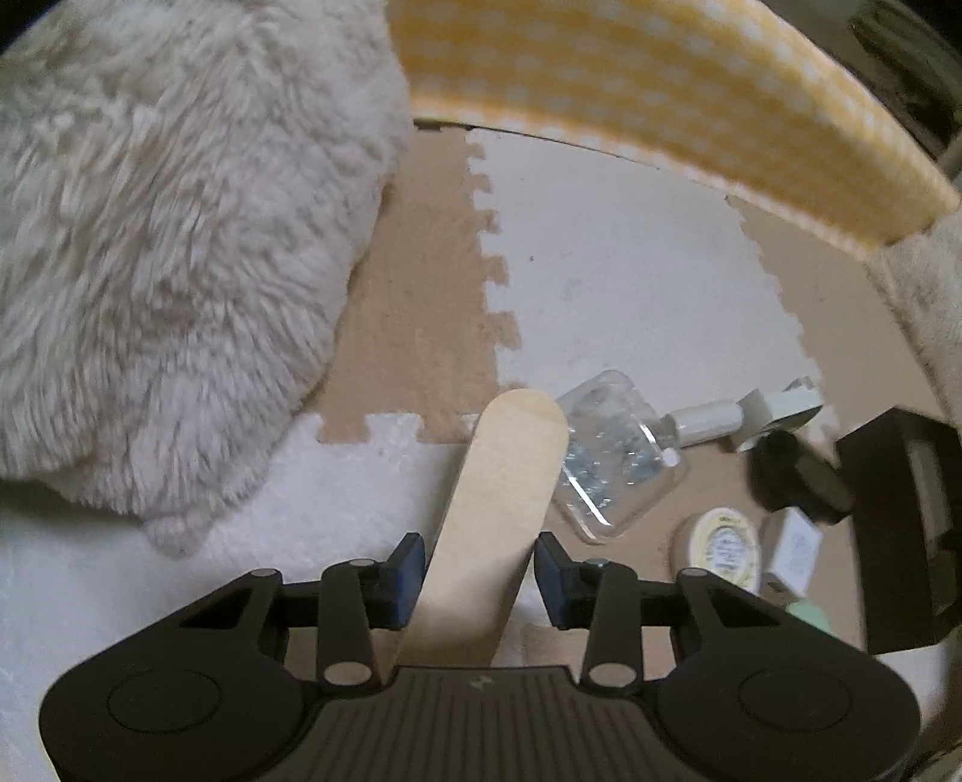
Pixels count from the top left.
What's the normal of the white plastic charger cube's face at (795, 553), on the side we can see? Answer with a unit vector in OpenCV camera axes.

[0.18, -0.47, -0.86]

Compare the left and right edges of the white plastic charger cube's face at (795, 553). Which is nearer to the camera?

The left edge

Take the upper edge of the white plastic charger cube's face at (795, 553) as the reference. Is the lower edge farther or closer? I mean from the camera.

Closer

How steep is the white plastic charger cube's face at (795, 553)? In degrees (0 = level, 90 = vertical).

1 degree

